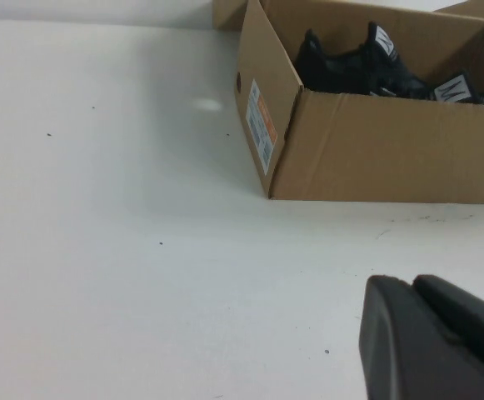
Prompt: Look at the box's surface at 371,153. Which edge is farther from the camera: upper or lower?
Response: The lower edge.

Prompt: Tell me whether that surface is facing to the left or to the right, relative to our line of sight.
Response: To the right.

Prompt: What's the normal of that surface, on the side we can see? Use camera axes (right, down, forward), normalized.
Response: [0.17, 0.71, -0.69]

